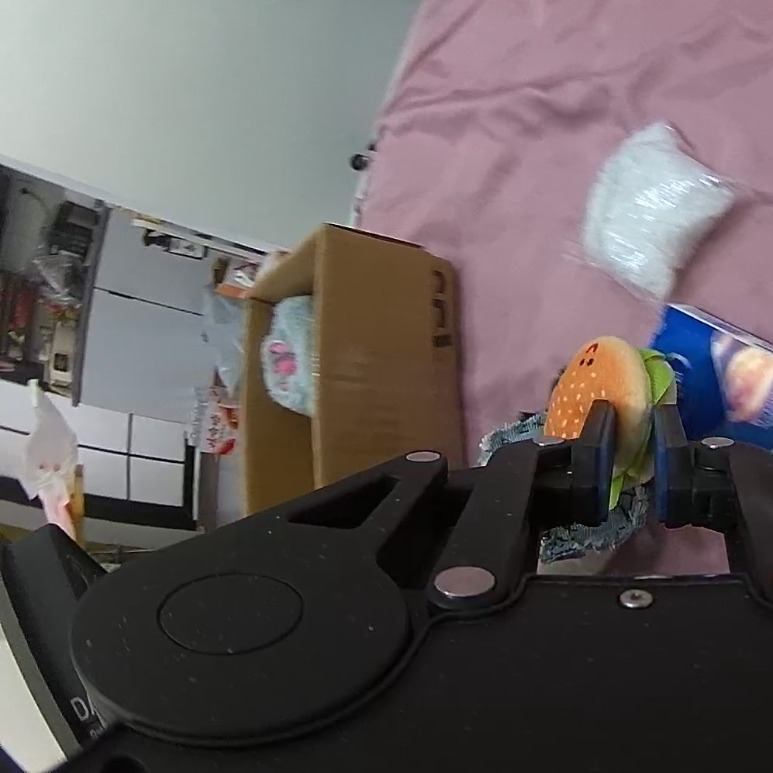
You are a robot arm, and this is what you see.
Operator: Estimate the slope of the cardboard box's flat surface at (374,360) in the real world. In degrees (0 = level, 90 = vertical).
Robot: 89°
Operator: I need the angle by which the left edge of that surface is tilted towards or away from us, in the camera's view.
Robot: Towards us by 26°
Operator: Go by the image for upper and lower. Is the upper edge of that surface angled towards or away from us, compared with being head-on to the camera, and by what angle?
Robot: Away from us by 13°
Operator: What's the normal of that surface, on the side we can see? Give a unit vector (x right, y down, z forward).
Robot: x=0.45, y=-0.17, z=-0.88
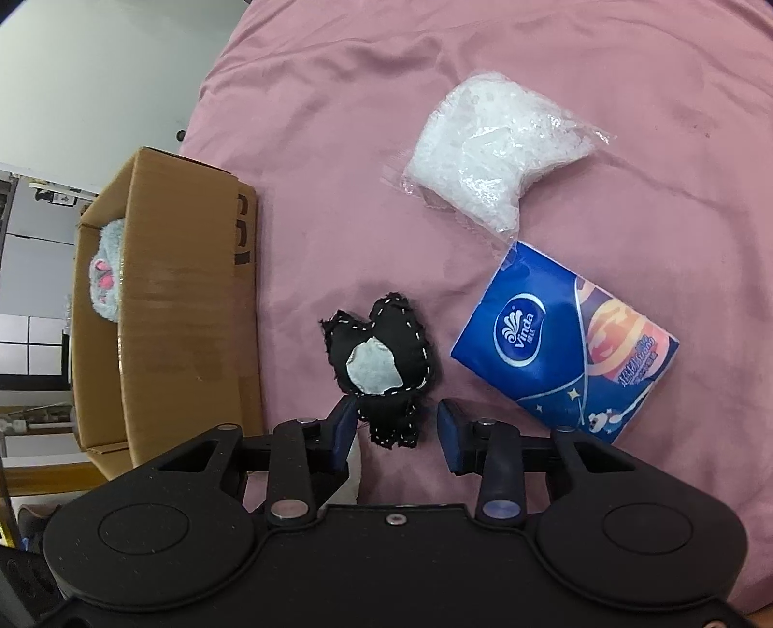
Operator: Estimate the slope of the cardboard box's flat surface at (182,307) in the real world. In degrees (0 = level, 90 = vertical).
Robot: 90°
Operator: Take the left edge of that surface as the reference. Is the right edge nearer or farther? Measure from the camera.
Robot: Farther
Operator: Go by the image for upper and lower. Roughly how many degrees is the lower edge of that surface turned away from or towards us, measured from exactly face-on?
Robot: Towards us by 7°
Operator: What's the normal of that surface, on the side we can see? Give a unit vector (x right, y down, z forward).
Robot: x=0.84, y=-0.10, z=-0.53
